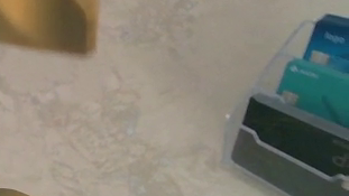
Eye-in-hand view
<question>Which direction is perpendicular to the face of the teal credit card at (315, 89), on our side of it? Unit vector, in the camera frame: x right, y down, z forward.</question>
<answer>x=-0.55, y=-0.07, z=-0.83</answer>
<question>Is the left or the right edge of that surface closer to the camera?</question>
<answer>Right</answer>
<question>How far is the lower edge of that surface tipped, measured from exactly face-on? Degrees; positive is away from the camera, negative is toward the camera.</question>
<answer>-5</answer>
